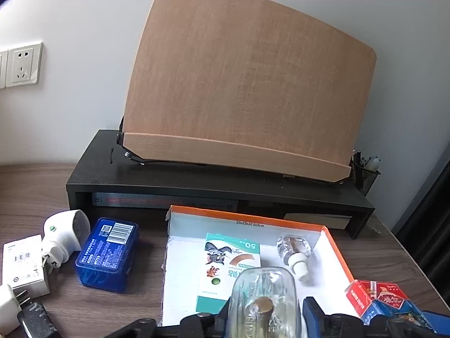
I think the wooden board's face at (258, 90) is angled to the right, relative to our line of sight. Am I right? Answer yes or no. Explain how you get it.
Normal (right, down, forward): x=0.23, y=0.22, z=-0.95
Result: Yes.
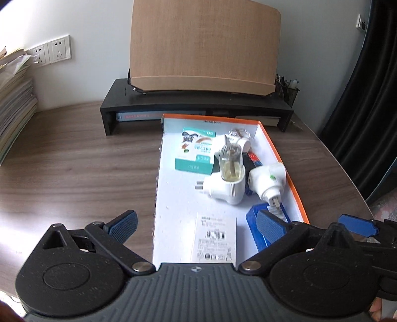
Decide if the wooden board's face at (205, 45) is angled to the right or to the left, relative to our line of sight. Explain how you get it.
Normal (right, down, forward): x=0.20, y=0.48, z=-0.85
Result: To the right.
